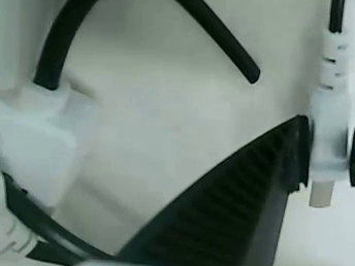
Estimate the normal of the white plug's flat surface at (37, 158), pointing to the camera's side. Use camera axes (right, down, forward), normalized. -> (-0.16, 0.63, -0.76)
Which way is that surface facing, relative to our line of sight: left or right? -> left
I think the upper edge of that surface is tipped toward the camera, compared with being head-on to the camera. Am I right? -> yes
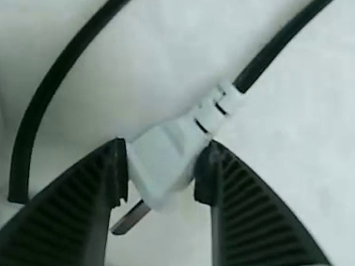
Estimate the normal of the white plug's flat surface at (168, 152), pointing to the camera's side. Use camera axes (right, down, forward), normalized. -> (-0.18, 0.09, -0.98)
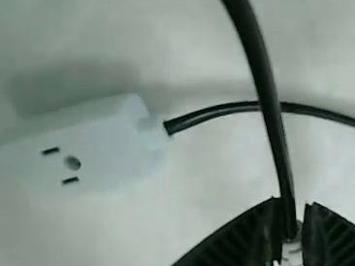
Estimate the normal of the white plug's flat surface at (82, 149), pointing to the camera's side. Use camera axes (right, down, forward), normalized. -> (-0.28, 0.38, -0.88)
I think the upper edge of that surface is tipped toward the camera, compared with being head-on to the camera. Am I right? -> yes
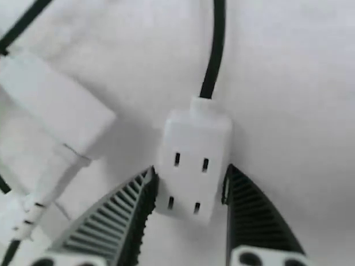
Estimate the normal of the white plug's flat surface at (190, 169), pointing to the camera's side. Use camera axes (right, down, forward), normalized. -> (-0.16, 0.28, -0.95)
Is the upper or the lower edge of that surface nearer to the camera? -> upper
